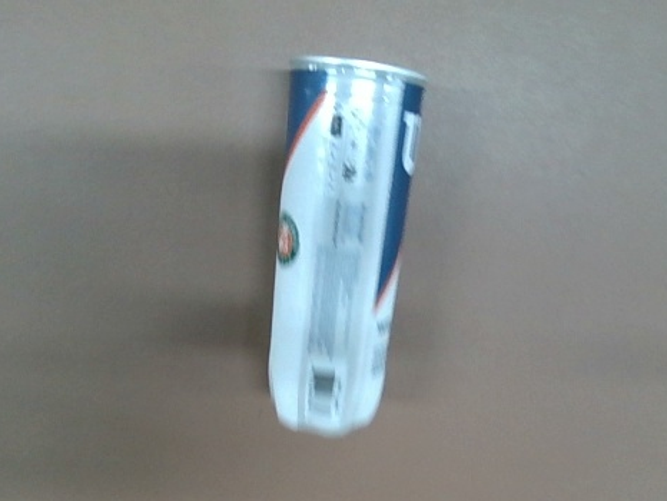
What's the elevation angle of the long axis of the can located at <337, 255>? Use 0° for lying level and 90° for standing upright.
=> 1 degree
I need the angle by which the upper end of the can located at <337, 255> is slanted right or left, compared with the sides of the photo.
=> Right by 6 degrees
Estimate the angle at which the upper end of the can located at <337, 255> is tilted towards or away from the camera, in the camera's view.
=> Towards the camera by 13 degrees
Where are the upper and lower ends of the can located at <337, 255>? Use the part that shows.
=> <359, 60> and <317, 434>
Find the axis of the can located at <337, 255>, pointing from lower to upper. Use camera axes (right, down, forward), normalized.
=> x=0.11, y=-0.97, z=-0.20
